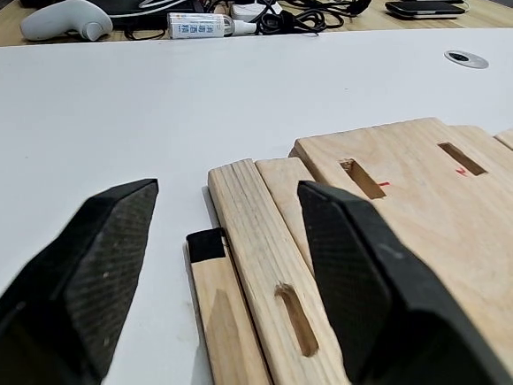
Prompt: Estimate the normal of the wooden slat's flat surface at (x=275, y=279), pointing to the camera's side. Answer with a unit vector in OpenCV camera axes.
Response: [0.09, -0.66, -0.75]

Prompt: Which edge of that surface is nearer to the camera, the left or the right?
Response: the left edge

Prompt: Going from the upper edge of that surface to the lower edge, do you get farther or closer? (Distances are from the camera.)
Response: closer

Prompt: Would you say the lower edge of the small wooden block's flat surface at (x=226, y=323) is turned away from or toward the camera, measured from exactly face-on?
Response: toward the camera

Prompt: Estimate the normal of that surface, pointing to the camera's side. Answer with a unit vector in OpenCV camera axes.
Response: [-0.01, -0.64, -0.77]

